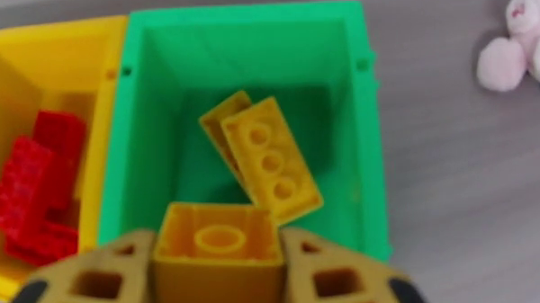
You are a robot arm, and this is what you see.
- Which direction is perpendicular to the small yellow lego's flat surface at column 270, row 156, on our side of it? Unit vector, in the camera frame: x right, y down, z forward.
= [-0.13, -0.16, -0.98]
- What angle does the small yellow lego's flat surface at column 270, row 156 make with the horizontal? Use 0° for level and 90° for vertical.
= 6 degrees
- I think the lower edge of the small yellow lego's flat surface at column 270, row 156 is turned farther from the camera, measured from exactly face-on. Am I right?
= nope
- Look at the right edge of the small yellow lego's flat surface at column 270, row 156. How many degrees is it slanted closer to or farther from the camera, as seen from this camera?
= closer to the camera by 8 degrees
